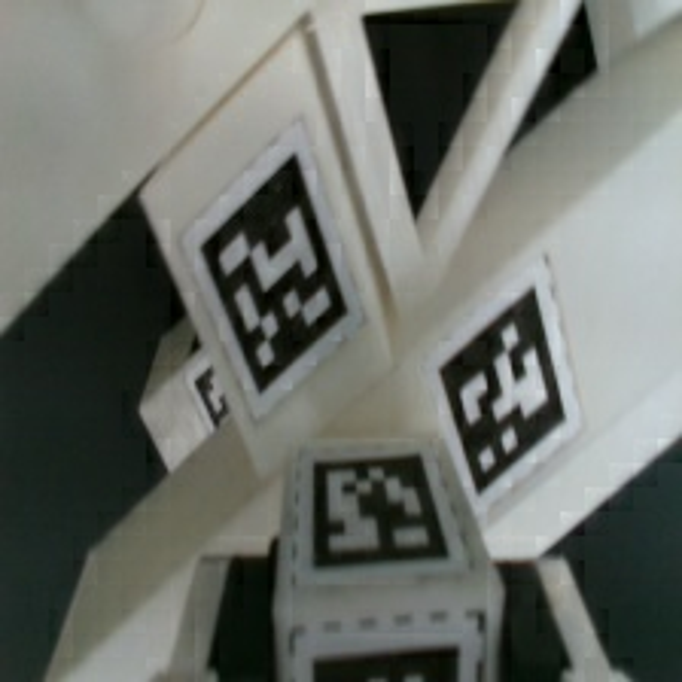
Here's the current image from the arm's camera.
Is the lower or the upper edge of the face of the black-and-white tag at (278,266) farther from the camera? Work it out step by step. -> Normal (right, down, forward): x=0.05, y=0.42, z=-0.91
Result: lower
